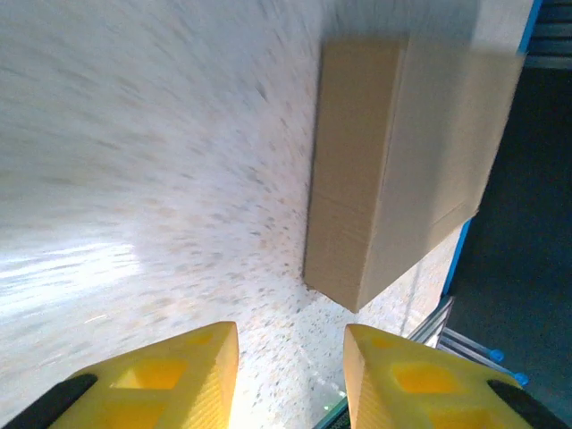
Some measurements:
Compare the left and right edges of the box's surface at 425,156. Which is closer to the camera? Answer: left
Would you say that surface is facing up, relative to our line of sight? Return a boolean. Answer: false
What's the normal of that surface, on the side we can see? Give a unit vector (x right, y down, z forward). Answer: (0.71, 0.34, -0.62)
